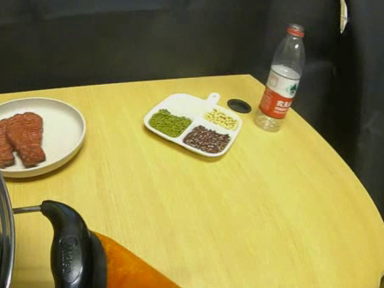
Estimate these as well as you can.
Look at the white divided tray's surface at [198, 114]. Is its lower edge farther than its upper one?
No

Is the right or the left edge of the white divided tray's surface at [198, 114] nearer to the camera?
The left edge

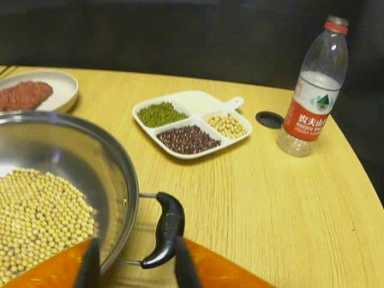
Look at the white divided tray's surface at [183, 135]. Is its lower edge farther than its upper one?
No

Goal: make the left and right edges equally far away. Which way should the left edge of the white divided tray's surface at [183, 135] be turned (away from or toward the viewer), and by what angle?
Turn it away from the viewer by 8 deg

